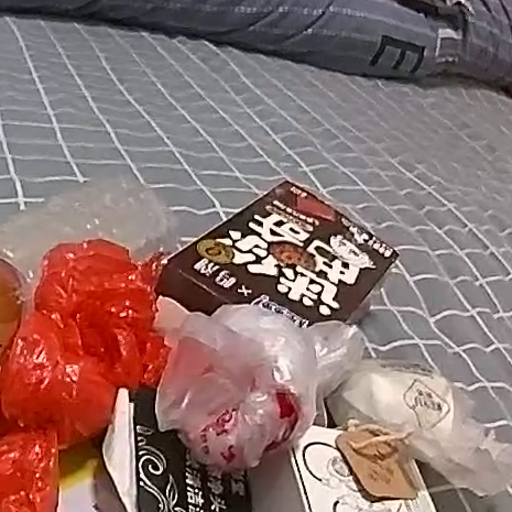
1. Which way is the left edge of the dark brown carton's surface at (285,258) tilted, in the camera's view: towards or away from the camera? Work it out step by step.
Normal (right, down, forward): (0.31, -0.79, -0.53)
Result: Towards the camera
